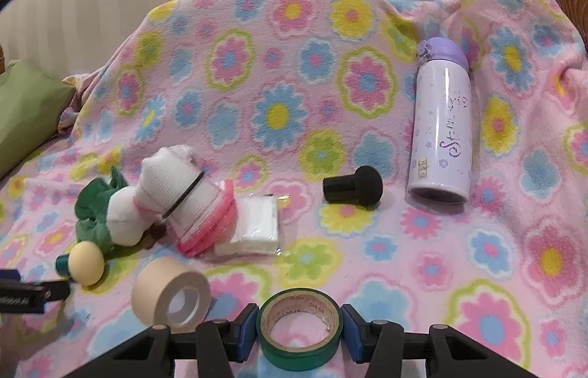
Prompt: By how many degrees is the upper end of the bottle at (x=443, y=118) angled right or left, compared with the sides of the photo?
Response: Right by 2 degrees

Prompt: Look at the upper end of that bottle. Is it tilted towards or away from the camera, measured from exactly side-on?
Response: Away from the camera

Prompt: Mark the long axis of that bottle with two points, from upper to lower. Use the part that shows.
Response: (x=442, y=37) and (x=435, y=200)

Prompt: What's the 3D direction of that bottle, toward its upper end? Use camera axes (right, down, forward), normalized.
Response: x=0.21, y=-0.96, z=0.16

